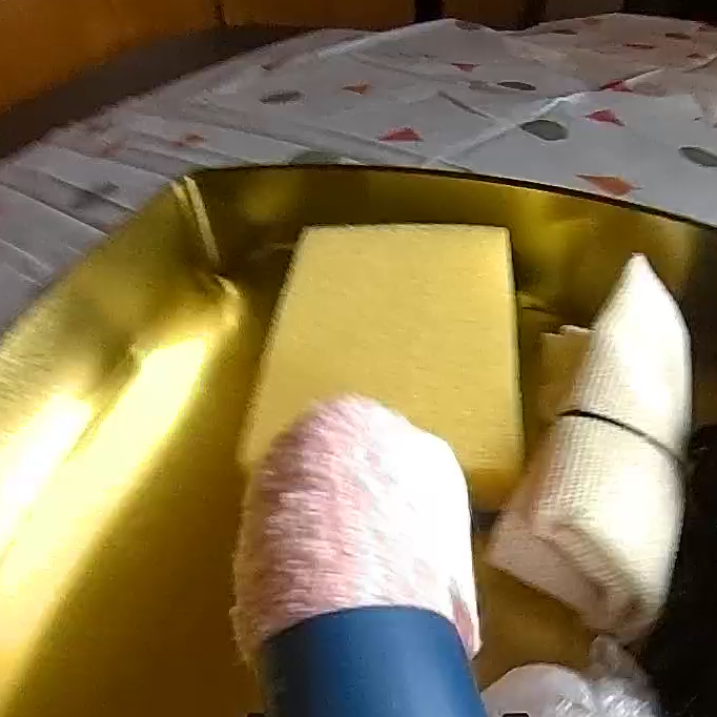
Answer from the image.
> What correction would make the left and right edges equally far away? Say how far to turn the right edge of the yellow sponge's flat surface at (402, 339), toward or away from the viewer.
Turn it away from the viewer by 4°.
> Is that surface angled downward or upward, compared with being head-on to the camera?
Upward.
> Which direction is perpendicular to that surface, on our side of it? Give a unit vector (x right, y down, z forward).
x=-0.11, y=-0.70, z=-0.71
